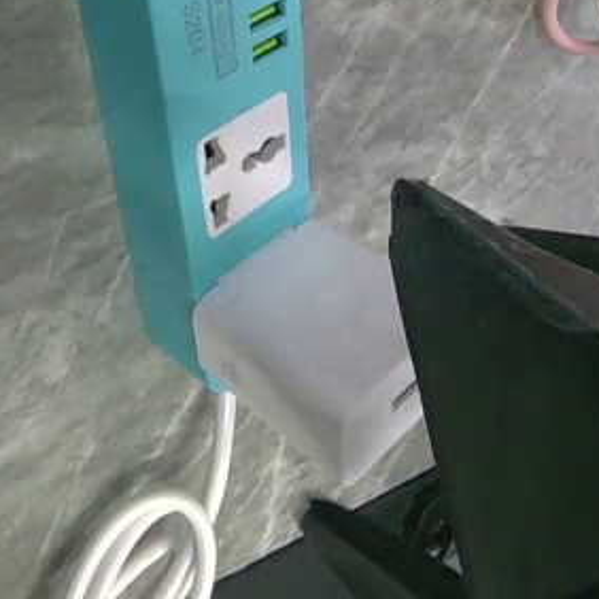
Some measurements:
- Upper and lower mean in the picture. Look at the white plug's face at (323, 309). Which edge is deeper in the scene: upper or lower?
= the upper edge
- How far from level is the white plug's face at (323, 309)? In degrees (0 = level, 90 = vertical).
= 88 degrees
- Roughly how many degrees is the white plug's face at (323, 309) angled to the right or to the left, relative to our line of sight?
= to the right by 1 degree
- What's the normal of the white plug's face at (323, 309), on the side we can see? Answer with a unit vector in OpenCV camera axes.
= x=0.00, y=-0.68, z=-0.73
